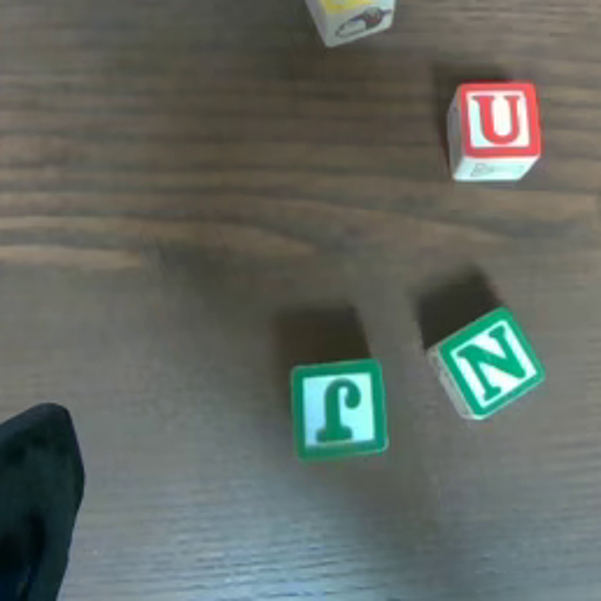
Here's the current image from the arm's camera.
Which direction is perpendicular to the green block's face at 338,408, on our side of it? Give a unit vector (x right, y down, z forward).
(-0.06, -0.13, -0.99)
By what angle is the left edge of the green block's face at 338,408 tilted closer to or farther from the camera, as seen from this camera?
0°.
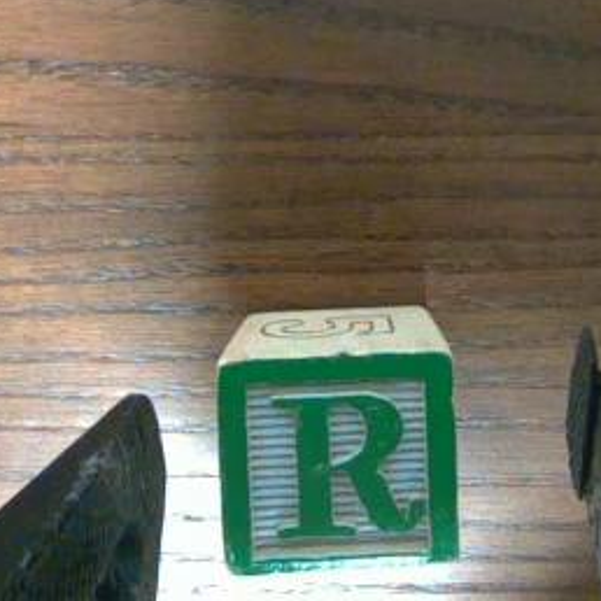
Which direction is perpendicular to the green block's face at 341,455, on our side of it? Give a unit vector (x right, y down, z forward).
(-0.06, 0.15, -0.99)
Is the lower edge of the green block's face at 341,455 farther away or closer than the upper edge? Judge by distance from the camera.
Farther away.
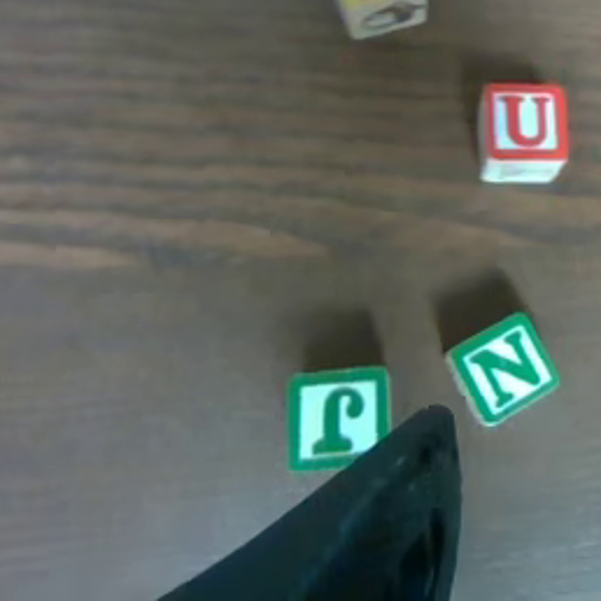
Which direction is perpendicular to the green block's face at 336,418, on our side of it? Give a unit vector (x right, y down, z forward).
(-0.13, -0.15, -0.98)
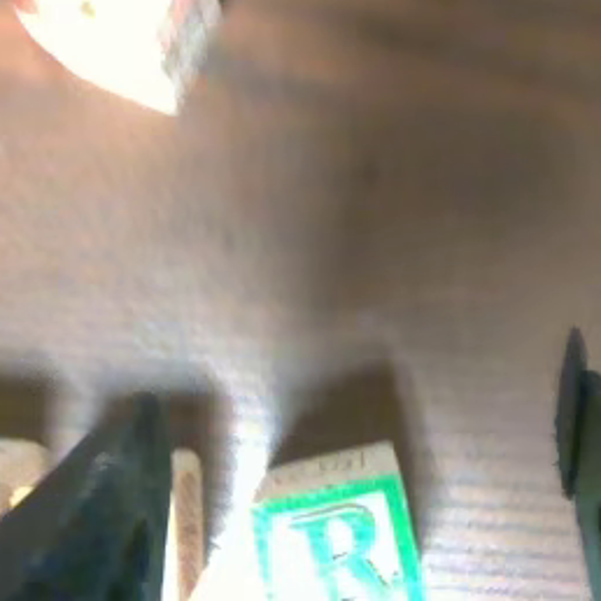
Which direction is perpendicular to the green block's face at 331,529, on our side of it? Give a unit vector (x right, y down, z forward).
(-0.04, 0.00, -1.00)
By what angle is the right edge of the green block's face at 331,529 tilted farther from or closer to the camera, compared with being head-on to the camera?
0°.
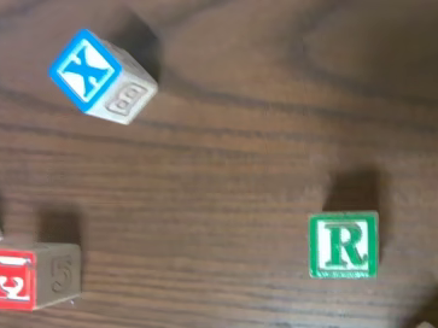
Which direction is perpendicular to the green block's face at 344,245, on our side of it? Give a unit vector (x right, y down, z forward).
(-0.43, -0.10, -0.90)
